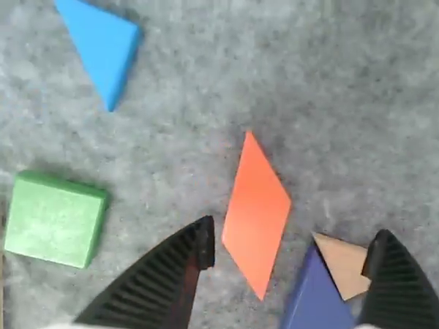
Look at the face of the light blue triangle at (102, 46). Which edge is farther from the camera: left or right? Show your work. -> Normal (right, down, forward): [-0.08, 0.17, -0.98]
Result: left
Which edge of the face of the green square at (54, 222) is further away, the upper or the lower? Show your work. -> Normal (right, down, forward): [-0.02, 0.20, -0.98]
Result: lower
